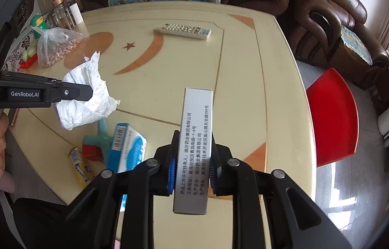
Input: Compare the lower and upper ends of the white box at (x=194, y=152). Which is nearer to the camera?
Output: lower
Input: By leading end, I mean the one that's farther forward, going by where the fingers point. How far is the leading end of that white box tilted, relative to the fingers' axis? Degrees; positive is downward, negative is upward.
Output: -47
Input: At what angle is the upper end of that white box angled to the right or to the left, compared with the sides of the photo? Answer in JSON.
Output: {"direction": "right", "degrees": 6}
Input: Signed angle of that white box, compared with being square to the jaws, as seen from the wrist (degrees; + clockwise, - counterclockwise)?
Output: 7
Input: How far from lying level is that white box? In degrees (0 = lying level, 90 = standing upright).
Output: 7°
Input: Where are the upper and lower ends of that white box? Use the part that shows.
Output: (x=200, y=88) and (x=187, y=215)
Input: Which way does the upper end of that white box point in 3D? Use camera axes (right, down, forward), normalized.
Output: (0.09, -0.95, 0.31)
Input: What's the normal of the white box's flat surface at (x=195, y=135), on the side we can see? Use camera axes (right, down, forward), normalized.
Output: (0.07, -0.28, -0.96)
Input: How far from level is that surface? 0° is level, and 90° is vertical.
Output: 9°
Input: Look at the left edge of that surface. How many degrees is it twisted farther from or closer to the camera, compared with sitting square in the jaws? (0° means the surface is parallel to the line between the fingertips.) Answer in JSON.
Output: {"direction": "closer", "degrees": 3}
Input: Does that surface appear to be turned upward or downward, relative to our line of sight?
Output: up
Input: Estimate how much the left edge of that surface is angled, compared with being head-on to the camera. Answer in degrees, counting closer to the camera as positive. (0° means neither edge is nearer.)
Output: 5
